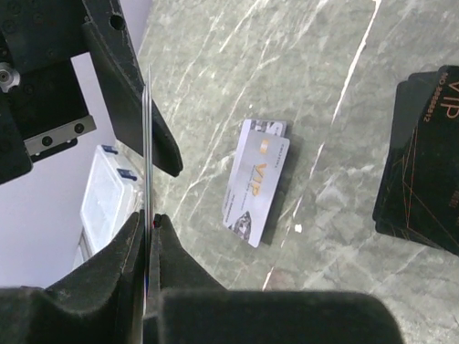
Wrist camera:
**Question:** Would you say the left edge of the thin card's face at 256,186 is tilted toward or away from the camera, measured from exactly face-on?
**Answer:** away

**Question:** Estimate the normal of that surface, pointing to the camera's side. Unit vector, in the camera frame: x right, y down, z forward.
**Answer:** (-0.83, -0.17, -0.54)

